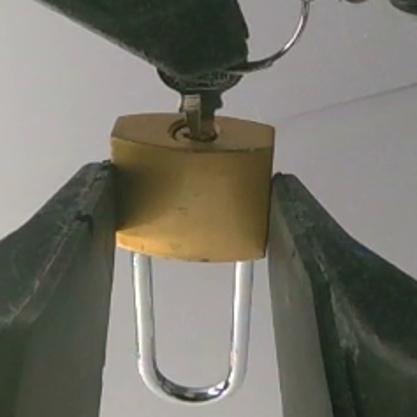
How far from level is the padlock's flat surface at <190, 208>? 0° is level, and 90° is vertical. 73 degrees
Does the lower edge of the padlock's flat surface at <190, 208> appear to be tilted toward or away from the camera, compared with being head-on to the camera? Away
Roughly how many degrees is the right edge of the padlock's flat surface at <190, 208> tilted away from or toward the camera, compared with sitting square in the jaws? Toward by 4 degrees
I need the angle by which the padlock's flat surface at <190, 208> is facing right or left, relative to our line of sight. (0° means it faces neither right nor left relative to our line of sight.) Left by 5 degrees
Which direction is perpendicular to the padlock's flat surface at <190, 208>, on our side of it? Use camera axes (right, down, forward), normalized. x=-0.06, y=0.42, z=-0.90
